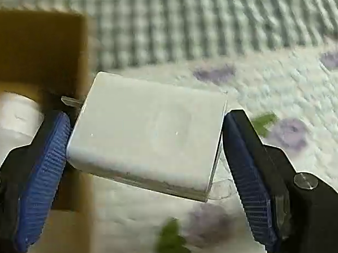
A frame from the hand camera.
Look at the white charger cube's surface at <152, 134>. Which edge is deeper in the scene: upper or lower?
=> upper
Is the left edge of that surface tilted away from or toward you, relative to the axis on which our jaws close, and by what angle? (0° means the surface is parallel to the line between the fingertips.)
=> 7° away
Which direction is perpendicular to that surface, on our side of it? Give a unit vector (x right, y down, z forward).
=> (-0.05, -0.37, -0.93)
